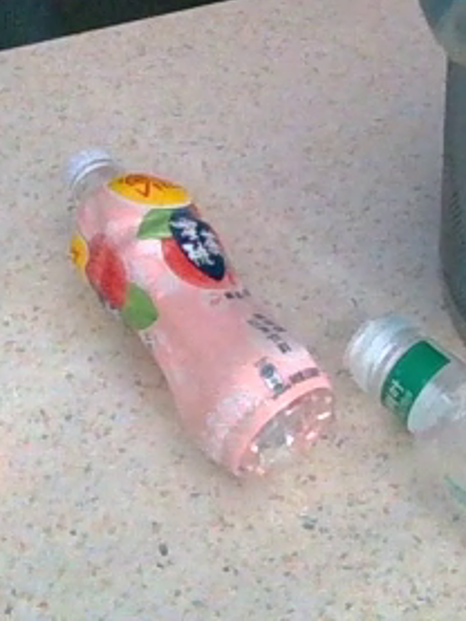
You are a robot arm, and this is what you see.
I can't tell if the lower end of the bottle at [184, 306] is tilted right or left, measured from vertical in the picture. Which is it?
right
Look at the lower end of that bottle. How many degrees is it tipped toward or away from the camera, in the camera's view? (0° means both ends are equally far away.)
32° toward the camera
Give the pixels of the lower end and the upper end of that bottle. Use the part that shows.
[295, 459] and [77, 155]
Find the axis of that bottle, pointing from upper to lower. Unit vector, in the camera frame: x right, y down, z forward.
x=0.54, y=0.69, z=-0.48
